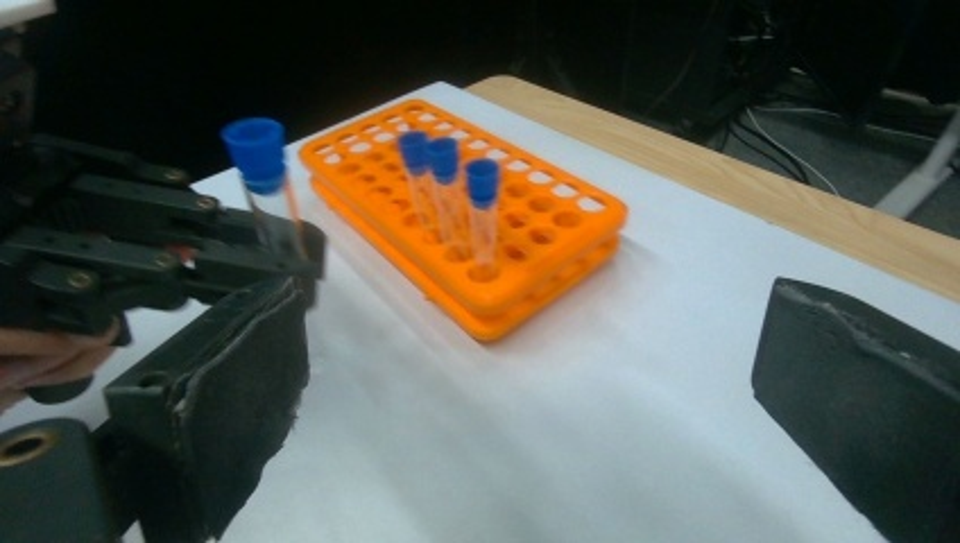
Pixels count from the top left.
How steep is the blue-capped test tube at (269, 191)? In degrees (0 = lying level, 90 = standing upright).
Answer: 82°
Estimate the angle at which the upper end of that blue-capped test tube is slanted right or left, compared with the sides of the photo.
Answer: left by 15°
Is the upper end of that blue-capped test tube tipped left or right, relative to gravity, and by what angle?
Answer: right by 8°
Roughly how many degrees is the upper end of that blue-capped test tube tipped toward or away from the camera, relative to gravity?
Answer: toward the camera by 3°
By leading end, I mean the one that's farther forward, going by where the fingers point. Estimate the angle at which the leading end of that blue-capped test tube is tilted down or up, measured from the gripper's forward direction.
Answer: down by 65°
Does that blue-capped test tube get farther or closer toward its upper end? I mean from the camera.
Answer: closer
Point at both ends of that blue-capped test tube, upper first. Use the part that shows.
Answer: (250, 118) and (287, 260)
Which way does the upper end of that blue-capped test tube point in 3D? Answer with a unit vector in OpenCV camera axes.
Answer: x=0.06, y=-0.74, z=-0.67
